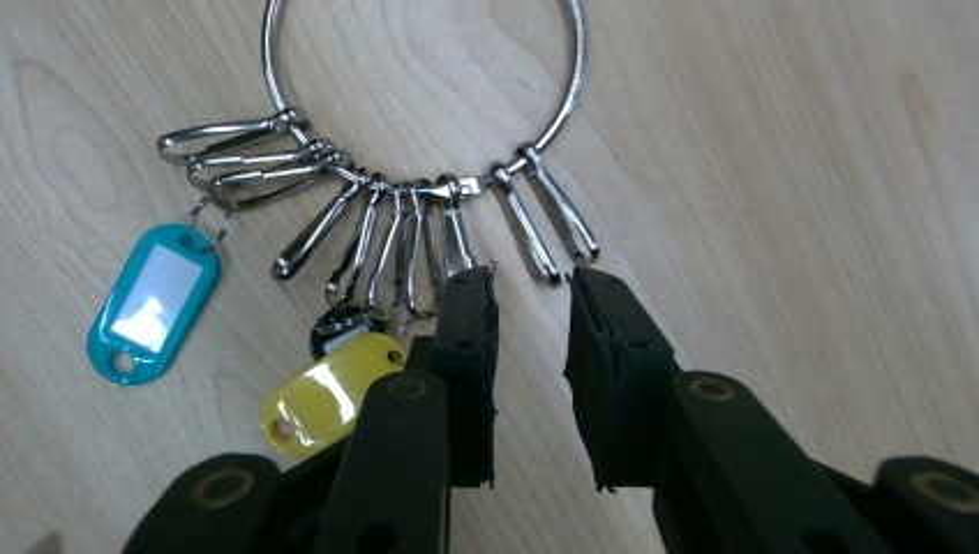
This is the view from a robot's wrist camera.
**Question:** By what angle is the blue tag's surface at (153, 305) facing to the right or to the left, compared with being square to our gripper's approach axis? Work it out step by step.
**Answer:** Normal (right, down, forward): x=0.11, y=0.11, z=-0.99
Fingers: x=-0.01, y=-0.31, z=0.95
Result: 6 degrees right.

